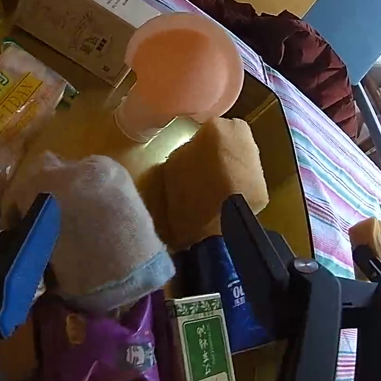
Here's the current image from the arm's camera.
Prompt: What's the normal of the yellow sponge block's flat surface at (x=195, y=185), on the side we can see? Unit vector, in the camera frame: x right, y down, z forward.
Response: x=-0.72, y=-0.04, z=-0.69

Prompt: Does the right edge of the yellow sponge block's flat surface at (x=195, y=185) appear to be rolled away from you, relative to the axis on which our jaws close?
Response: No

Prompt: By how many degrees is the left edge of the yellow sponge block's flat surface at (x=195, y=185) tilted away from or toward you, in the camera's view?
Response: Away by 45°

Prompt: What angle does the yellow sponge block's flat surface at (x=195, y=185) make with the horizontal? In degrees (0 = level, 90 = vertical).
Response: 88°

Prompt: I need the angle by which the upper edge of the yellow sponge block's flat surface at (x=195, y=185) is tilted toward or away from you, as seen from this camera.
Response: Away by 4°

